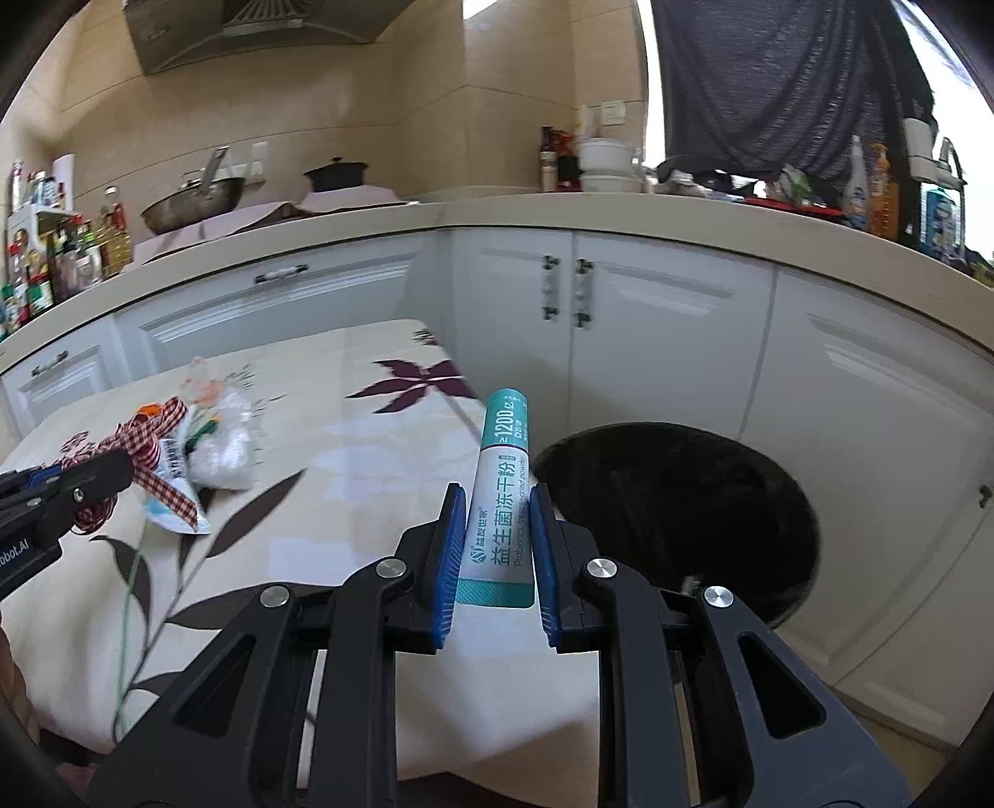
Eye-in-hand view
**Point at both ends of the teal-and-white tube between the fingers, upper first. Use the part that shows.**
<508, 388> and <491, 606>

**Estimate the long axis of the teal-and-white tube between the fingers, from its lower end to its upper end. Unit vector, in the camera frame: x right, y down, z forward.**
x=0.07, y=-0.68, z=0.73

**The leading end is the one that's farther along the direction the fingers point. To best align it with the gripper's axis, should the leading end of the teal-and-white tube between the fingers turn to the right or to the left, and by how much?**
Turn it left by 4°.

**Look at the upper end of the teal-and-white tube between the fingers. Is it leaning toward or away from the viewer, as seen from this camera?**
Away.

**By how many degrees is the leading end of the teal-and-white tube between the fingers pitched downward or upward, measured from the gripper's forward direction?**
Up by 28°.

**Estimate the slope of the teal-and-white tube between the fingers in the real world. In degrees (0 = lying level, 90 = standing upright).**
14°.

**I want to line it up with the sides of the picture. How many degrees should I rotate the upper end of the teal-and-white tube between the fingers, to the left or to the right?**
Turn it left by 5°.

